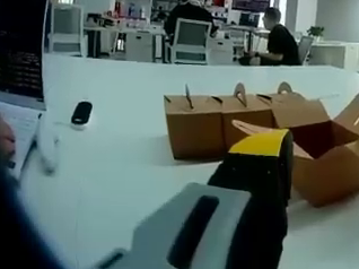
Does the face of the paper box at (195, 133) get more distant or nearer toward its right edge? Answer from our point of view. More distant.
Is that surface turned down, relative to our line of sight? Yep.
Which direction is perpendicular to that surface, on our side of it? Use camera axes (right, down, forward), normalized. [0.09, 0.44, -0.90]
